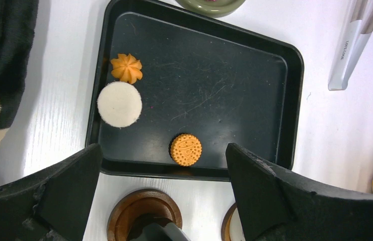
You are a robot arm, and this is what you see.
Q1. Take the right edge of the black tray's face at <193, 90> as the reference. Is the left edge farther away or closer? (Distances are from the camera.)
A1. Closer

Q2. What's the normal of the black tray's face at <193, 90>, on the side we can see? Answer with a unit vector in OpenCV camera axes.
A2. x=0.40, y=0.02, z=-0.91

